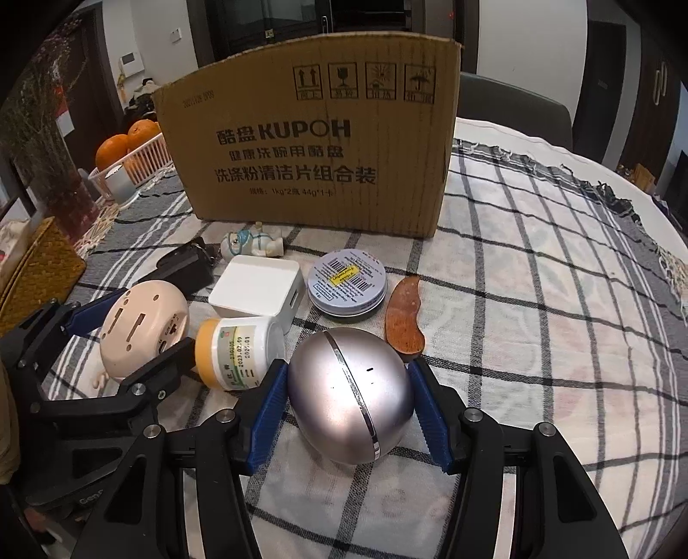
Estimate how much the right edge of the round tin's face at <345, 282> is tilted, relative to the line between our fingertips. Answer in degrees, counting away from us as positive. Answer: -4
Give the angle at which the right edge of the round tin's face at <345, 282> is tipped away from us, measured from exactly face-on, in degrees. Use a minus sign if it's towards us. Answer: -6
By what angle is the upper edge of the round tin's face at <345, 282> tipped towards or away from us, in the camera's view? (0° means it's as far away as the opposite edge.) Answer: away from us by 40 degrees
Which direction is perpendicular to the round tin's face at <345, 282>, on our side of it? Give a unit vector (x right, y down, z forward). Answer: x=-0.08, y=-0.65, z=-0.75
